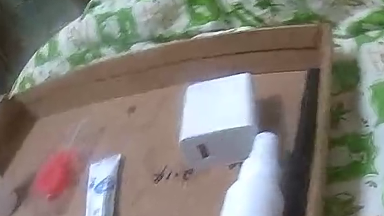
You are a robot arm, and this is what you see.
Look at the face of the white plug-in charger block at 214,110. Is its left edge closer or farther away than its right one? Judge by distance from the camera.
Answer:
Farther away
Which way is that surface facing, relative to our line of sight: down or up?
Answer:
Up
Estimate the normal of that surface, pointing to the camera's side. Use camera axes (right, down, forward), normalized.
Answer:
(-0.38, -0.74, -0.56)
